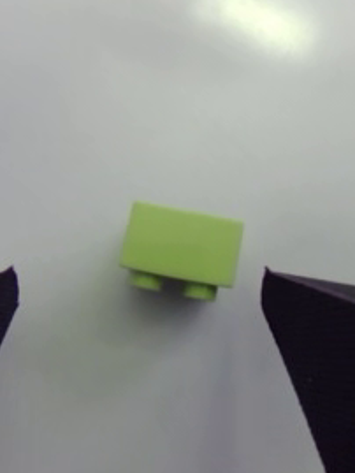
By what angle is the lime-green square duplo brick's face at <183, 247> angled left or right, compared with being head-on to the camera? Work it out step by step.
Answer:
Normal (right, down, forward): (0.03, -0.12, -0.99)
Result: right by 3°
